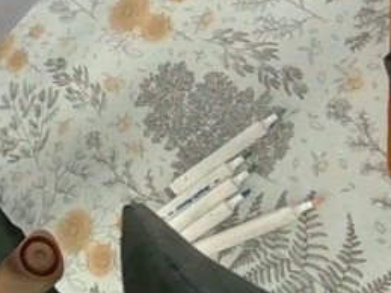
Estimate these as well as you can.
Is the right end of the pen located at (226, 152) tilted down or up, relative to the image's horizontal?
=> up
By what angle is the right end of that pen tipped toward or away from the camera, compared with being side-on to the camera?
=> 6° toward
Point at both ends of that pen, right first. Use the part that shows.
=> (284, 112) and (171, 190)
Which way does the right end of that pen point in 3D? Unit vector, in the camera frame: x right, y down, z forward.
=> [0.80, -0.58, -0.14]
